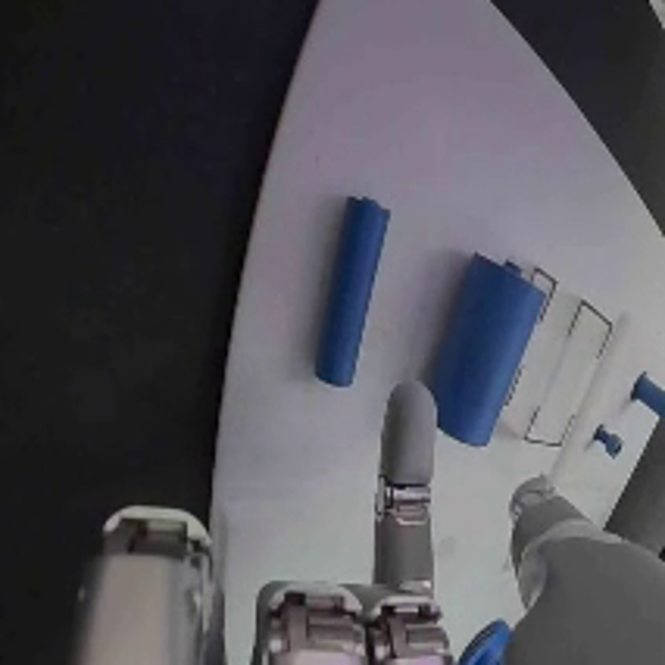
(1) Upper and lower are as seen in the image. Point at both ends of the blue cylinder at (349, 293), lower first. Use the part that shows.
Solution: (332, 384) and (369, 200)
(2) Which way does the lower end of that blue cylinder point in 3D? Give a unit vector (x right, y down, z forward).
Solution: (-0.20, 0.95, 0.25)
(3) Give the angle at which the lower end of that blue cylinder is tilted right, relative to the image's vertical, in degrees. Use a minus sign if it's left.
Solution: -11
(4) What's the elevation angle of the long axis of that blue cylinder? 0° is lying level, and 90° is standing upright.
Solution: 0°
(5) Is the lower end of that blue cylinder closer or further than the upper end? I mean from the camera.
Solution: further
